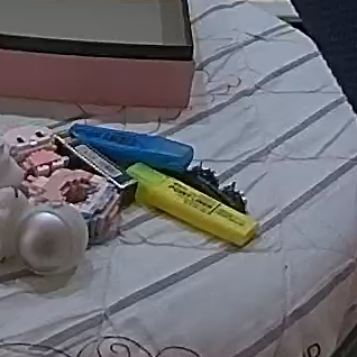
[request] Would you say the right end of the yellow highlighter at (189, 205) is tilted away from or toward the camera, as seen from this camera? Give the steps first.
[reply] Ends: right (254, 236); left (125, 170)
Axis, left to right (right, down, forward): x=0.80, y=0.47, z=-0.37
Result: toward
